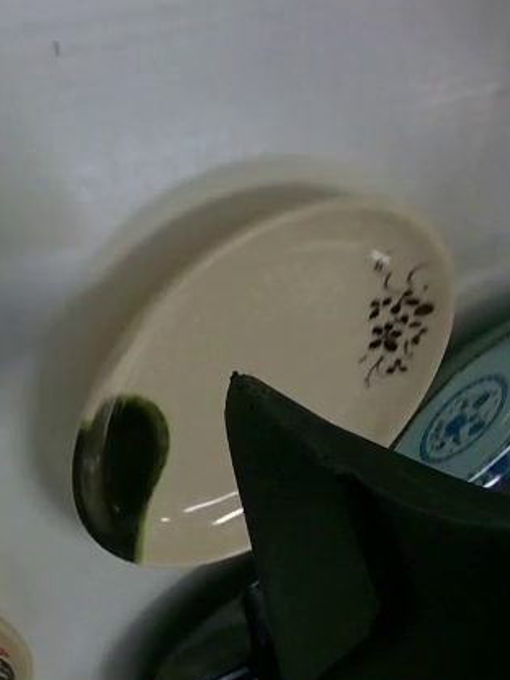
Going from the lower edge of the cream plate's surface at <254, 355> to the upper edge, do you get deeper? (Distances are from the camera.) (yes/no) No.
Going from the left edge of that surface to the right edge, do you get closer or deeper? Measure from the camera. Deeper.
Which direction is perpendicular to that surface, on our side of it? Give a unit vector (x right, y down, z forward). (0.57, 0.53, -0.63)
